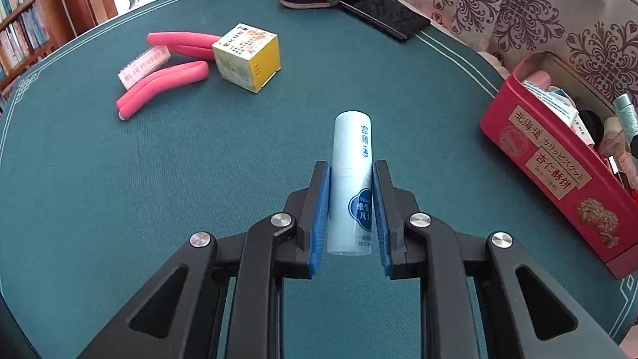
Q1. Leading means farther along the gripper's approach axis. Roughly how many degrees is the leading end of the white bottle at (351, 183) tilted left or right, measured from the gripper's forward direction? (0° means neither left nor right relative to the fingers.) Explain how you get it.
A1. Ends: upper (354, 110); lower (347, 255)
Axis, lower to upper (right, down, forward): (0.11, -0.92, 0.38)
Fingers: (0.10, -0.53, 0.84)
Result: Right by 3°.

